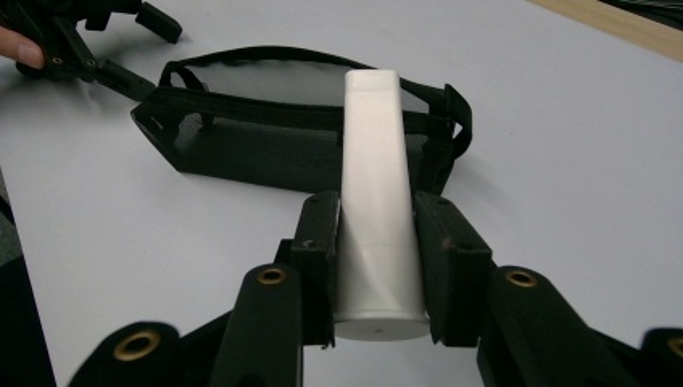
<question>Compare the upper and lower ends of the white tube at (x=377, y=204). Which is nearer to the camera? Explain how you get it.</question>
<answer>Ends: upper (x=374, y=70); lower (x=380, y=341)
Axis, lower to upper (right, down, forward): (0.03, -0.88, 0.48)
Result: The lower end.</answer>
